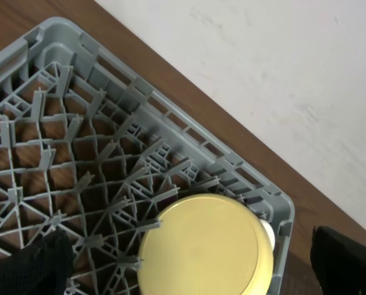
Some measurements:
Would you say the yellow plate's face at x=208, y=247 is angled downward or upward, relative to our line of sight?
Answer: up
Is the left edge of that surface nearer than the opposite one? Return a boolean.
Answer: false
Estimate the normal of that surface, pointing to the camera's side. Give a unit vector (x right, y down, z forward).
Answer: [-0.28, -0.66, -0.70]
